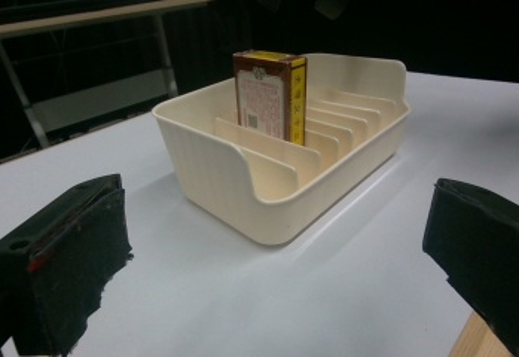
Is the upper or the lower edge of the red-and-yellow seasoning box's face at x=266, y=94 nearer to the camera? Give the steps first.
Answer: Normal (right, down, forward): [-0.64, 0.43, -0.63]
Result: upper
